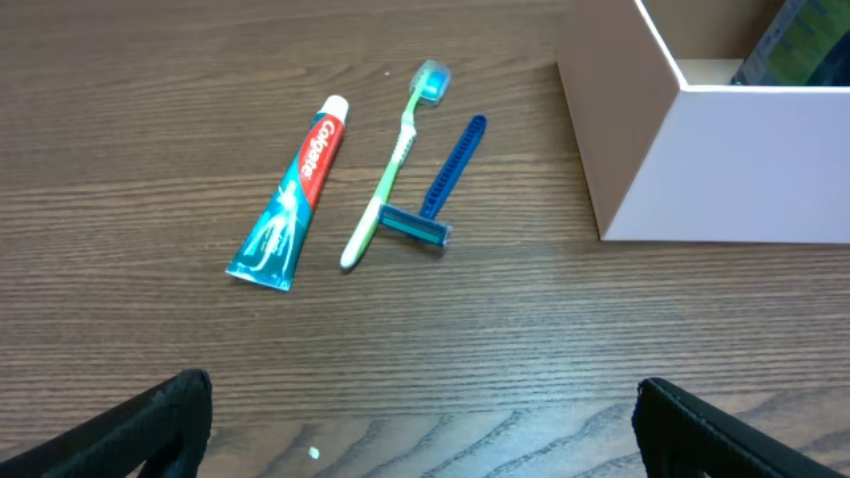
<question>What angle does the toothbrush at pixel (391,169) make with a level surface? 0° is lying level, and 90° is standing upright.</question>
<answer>1°</answer>
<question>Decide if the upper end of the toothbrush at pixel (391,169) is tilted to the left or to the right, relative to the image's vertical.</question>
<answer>To the right</answer>
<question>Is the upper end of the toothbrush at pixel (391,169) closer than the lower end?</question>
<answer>No</answer>
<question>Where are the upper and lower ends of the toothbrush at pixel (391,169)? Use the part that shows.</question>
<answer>(437,62) and (348,270)</answer>
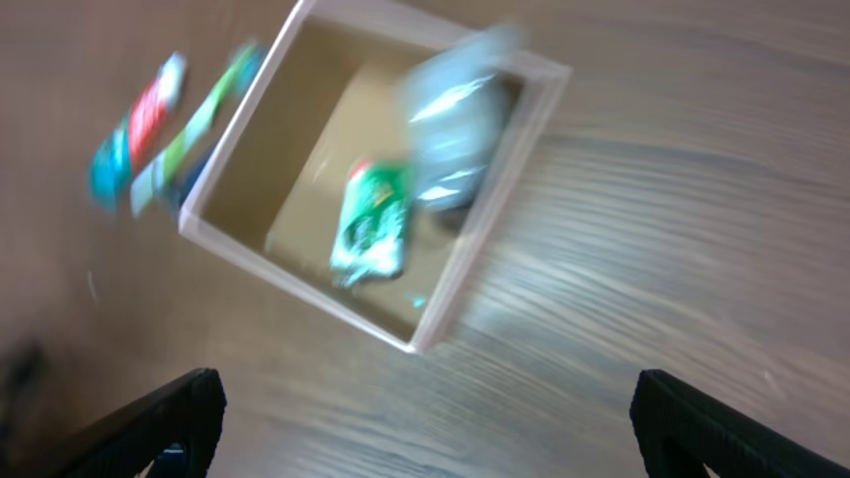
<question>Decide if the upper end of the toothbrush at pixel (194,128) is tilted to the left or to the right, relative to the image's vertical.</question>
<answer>To the right</answer>
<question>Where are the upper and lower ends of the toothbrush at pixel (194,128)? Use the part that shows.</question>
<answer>(258,48) and (128,212)</answer>
